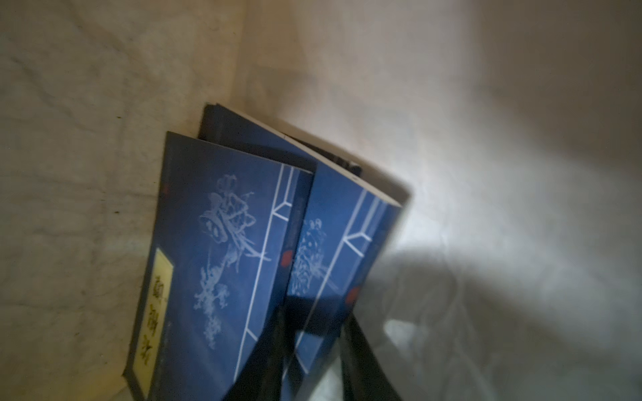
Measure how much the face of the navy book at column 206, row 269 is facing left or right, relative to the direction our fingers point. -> 34 degrees left
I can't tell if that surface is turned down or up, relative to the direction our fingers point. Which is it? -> up
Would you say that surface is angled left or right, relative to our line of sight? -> left
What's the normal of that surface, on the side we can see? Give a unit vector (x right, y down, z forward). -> x=-0.49, y=-0.02, z=-0.87
